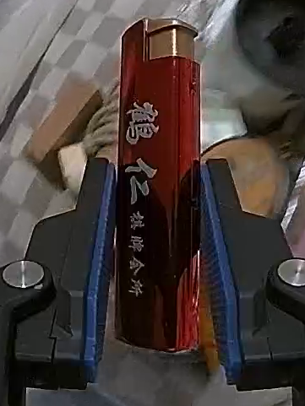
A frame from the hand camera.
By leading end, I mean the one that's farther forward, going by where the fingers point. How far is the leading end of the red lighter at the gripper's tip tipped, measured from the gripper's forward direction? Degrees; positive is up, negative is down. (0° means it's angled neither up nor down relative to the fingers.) 58
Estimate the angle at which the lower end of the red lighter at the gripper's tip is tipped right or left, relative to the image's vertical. 2 degrees left.
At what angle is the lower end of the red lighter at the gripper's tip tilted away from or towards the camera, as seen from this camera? 1 degree towards the camera.
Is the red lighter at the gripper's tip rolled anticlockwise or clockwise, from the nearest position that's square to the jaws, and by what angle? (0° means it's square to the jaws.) 2 degrees clockwise.
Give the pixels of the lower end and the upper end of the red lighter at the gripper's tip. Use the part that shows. x=153, y=353 and x=164, y=18
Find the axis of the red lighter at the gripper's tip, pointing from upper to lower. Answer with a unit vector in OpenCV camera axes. x=-0.03, y=1.00, z=0.01
